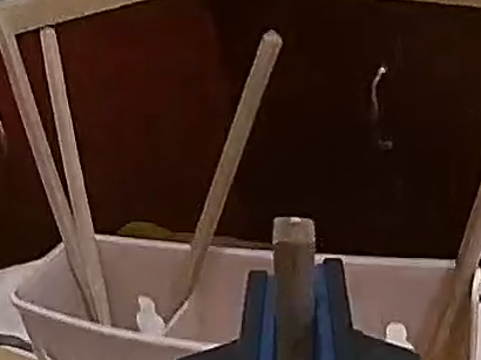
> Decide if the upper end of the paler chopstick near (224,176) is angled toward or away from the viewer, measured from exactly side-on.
toward
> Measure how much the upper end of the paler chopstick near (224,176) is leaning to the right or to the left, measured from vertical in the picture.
right by 19 degrees
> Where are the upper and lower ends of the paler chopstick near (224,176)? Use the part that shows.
(275,31) and (174,321)
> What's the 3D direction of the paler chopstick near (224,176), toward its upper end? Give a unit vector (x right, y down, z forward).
[0.30, -0.84, -0.45]
